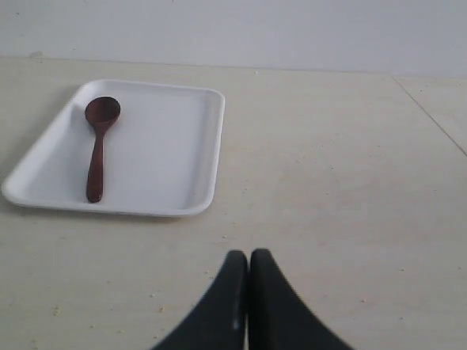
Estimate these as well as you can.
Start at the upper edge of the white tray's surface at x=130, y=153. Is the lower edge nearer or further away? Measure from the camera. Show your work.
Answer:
Normal (right, down, forward): x=0.08, y=-0.79, z=-0.61
Result: Nearer.
